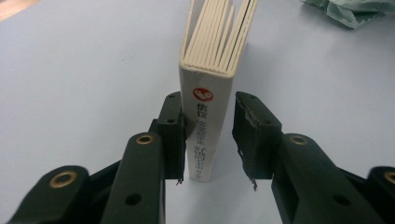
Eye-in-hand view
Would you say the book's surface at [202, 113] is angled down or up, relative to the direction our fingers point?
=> down
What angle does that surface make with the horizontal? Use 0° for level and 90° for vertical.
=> 82 degrees
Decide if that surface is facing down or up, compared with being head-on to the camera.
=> down
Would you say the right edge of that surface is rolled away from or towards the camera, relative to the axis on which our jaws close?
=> towards
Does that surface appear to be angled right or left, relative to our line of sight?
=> left
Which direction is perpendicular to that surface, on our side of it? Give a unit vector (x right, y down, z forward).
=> (-0.18, 0.76, -0.63)
